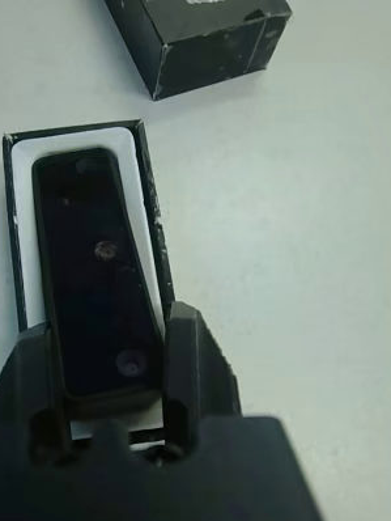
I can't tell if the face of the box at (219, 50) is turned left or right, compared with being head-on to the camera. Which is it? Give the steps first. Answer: Normal (right, down, forward): x=0.40, y=0.86, z=-0.31
Result: right
